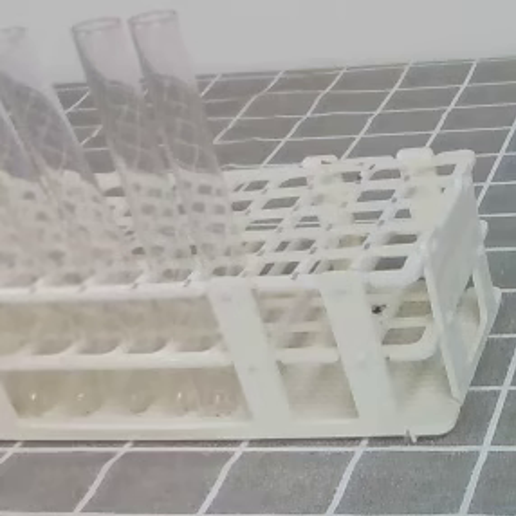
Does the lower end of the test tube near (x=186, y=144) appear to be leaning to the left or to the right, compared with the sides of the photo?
to the right
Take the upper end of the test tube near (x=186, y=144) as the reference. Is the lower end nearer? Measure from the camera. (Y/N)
N
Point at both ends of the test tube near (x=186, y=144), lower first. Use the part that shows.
(x=225, y=266) and (x=146, y=12)
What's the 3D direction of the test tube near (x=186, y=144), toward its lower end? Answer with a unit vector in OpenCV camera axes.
x=0.23, y=0.89, z=0.39
